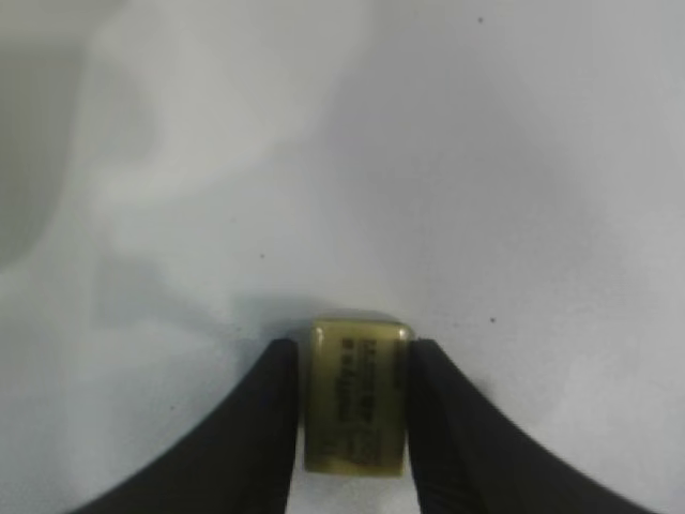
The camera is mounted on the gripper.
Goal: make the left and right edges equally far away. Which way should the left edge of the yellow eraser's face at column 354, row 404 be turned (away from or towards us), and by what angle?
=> turn it 2 degrees towards us
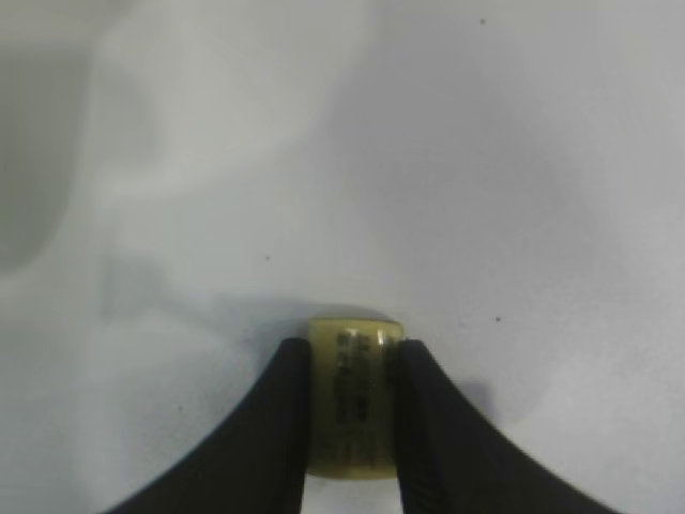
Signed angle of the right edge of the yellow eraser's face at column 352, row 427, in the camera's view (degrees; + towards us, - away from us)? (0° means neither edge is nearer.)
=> 0
